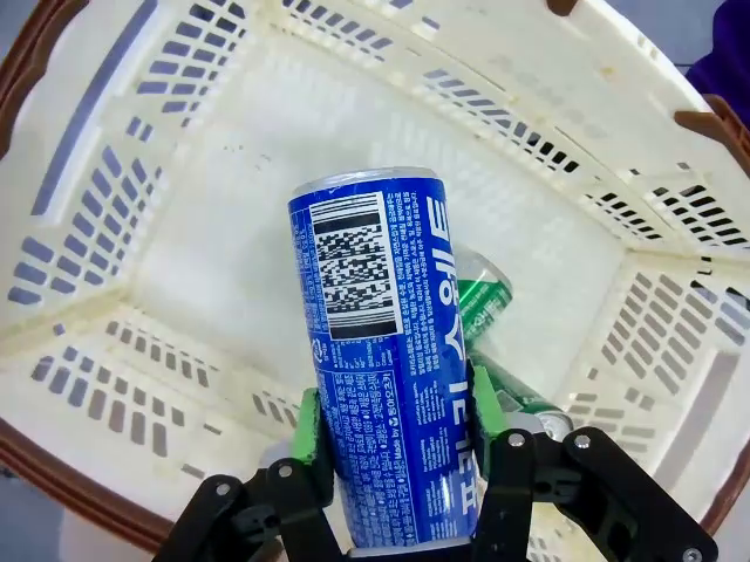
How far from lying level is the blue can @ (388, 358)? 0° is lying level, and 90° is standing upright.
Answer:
8°
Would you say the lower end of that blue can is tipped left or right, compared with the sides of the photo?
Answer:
right
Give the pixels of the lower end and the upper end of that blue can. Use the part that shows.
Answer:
(417, 544) and (359, 171)
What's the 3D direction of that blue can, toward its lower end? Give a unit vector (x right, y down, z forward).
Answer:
[0.15, 0.99, 0.00]
